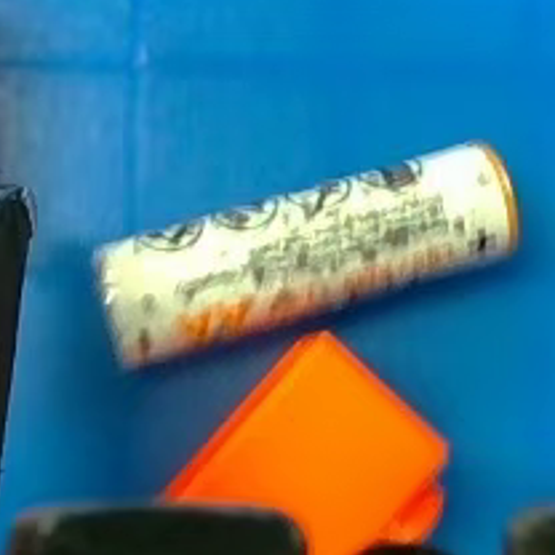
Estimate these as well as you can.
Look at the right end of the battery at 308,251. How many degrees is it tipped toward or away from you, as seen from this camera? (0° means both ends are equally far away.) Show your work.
Ends: right 512,187; left 105,315
Axis, left to right (right, down, forward): x=0.94, y=-0.30, z=0.17
Result: 13 deg away from me
